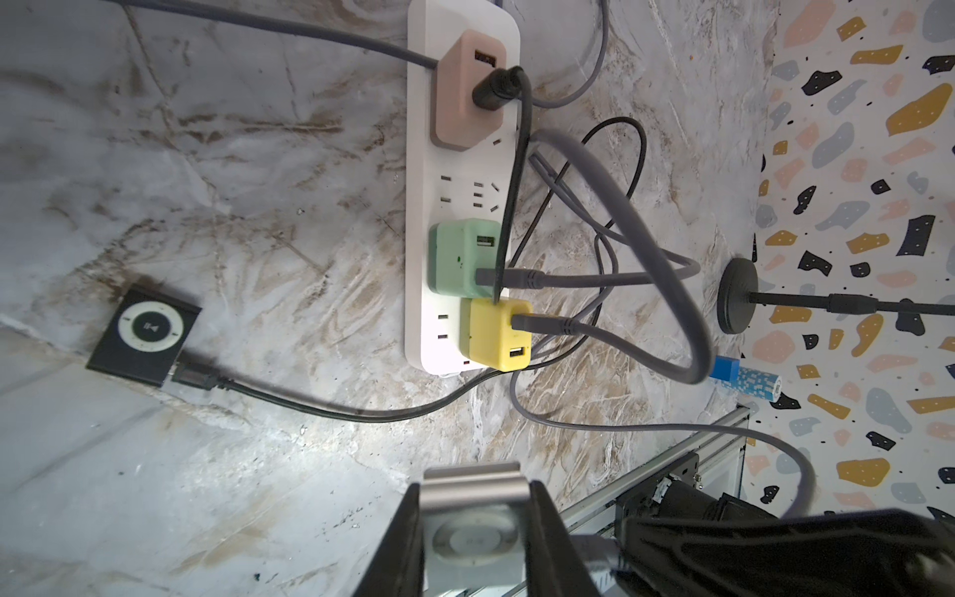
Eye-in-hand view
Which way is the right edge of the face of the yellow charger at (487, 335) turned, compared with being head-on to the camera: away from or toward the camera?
toward
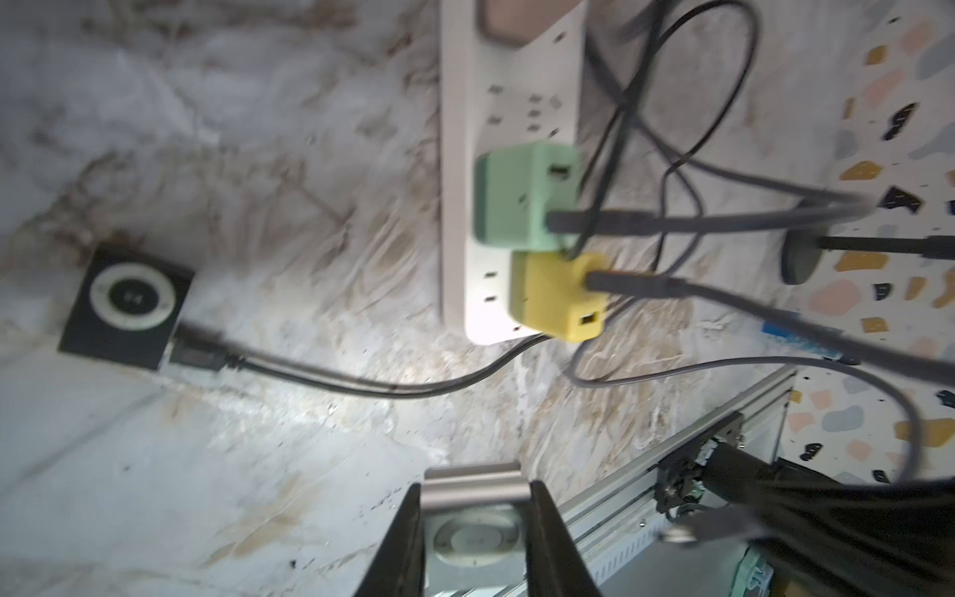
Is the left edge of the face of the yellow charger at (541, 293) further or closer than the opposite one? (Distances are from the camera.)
further
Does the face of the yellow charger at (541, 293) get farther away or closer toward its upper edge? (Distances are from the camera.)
closer
